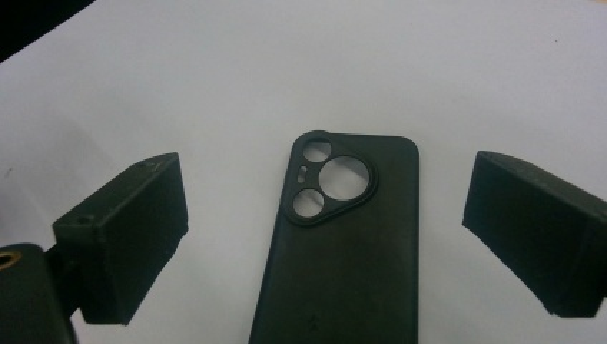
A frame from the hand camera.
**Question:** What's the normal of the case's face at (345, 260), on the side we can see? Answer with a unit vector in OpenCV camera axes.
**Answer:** (-0.16, -0.49, -0.86)

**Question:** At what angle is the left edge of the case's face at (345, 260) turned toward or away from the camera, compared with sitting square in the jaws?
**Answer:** 10° away

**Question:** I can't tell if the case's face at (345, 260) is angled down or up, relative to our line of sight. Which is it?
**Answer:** up

